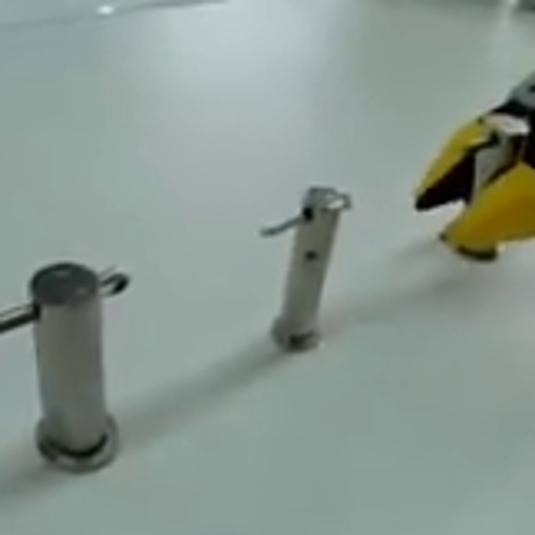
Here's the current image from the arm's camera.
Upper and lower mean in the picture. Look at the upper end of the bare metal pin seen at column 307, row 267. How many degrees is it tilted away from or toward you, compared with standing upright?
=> 0 degrees
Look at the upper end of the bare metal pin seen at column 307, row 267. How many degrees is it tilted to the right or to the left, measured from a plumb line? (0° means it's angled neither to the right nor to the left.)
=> 1 degree left
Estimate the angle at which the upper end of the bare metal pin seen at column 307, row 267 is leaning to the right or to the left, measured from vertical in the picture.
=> 12 degrees right
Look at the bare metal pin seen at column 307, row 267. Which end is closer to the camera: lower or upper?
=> upper
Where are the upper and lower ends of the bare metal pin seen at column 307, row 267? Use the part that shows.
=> column 324, row 186 and column 290, row 349
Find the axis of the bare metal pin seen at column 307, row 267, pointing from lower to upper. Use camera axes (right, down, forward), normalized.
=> [0.13, -0.79, -0.60]
